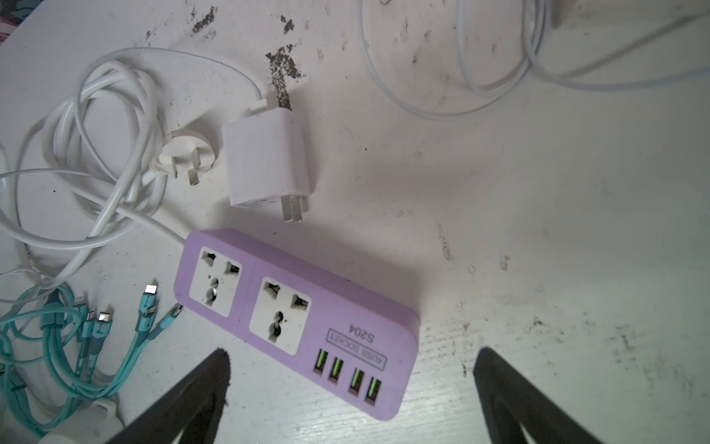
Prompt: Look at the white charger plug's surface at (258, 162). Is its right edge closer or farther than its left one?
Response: closer

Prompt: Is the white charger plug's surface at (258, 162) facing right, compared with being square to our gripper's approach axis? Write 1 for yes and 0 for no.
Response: 0

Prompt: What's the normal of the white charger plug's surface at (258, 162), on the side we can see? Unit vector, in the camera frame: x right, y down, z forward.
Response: x=-0.24, y=0.00, z=-0.97

